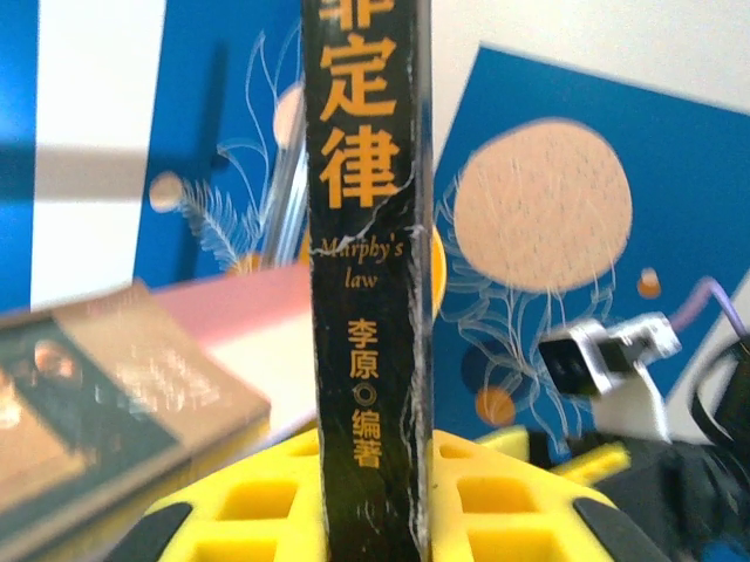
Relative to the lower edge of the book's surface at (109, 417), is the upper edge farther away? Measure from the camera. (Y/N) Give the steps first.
Normal (right, down, forward): [0.36, -0.85, -0.38]
Result: Y

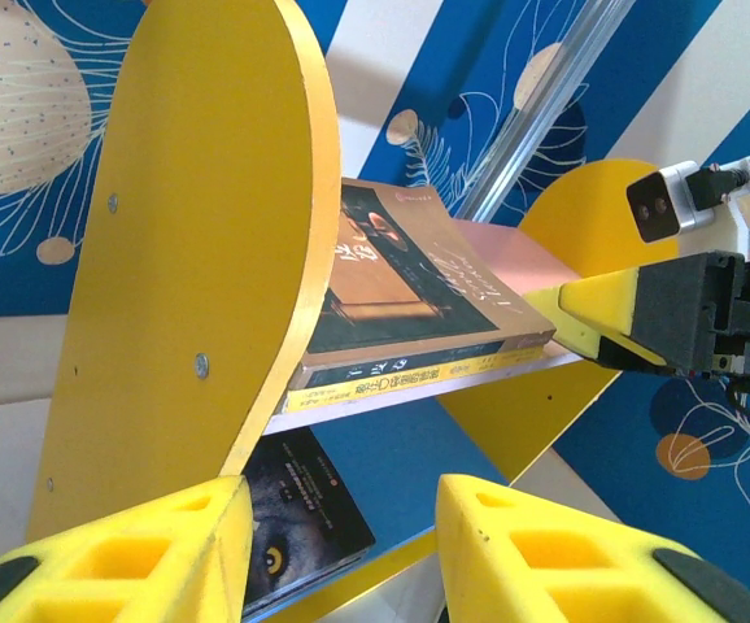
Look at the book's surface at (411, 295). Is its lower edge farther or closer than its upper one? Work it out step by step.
Normal (right, down, forward): [0.48, -0.72, -0.51]
Result: closer

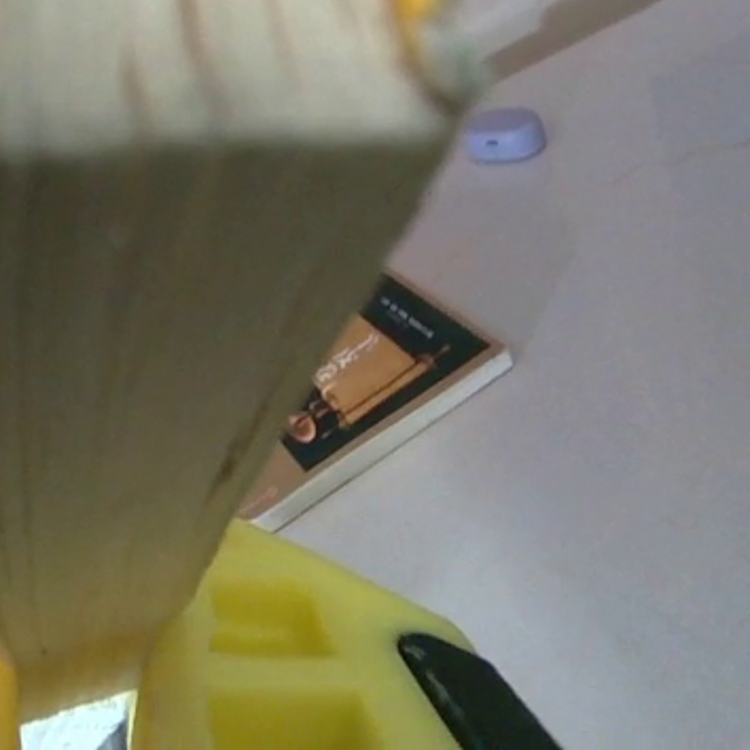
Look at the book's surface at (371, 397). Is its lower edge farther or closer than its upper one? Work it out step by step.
Normal (right, down, forward): [-0.31, -0.64, -0.70]
Result: closer

